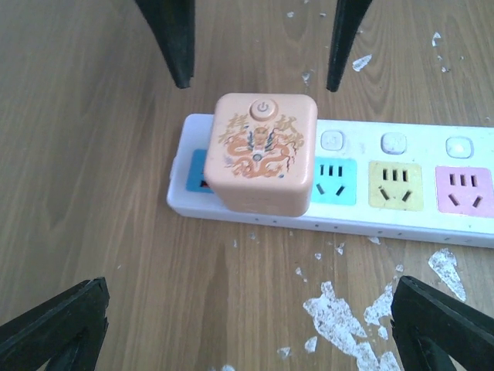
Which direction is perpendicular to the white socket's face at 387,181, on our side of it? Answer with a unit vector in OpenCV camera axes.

x=-0.13, y=-0.36, z=-0.92

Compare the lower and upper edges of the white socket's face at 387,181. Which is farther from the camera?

The upper edge.

